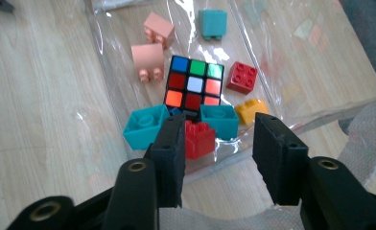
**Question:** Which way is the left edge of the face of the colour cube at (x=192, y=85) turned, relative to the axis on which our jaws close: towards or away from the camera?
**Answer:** Towards the camera

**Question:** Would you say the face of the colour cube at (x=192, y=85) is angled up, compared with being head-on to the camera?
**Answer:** Yes

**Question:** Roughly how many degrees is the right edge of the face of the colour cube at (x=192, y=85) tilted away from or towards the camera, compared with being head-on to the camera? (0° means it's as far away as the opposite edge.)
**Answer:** 8 deg away from the camera

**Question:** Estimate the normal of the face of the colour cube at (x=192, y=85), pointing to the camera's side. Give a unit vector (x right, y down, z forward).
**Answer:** x=0.11, y=-0.21, z=-0.97

